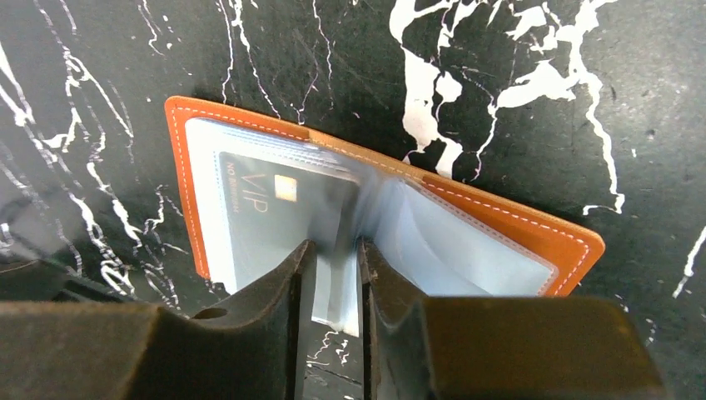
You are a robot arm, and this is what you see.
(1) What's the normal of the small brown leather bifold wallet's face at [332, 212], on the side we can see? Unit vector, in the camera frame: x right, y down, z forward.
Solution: (-0.33, 0.52, -0.79)
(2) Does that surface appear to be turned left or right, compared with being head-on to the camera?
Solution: Left
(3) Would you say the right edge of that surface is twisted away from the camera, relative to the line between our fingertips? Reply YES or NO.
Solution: NO
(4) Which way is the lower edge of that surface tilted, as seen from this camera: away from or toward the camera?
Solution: Away
